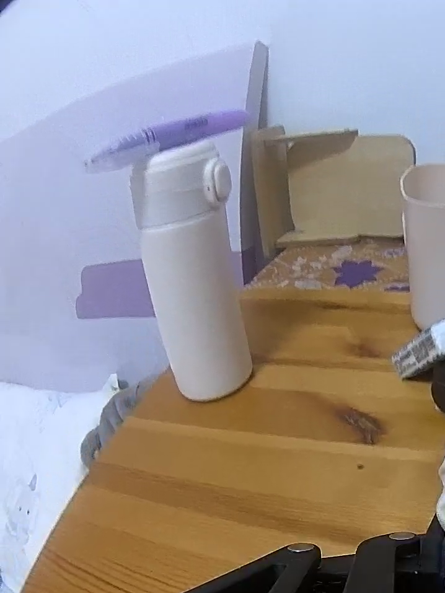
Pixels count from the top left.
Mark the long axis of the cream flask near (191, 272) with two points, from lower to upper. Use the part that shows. (218, 400) and (178, 144)
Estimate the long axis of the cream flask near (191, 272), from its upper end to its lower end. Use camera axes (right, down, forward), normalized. (0.17, 0.89, 0.41)
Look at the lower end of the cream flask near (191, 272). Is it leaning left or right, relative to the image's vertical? right
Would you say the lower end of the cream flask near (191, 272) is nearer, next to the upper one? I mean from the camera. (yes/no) no
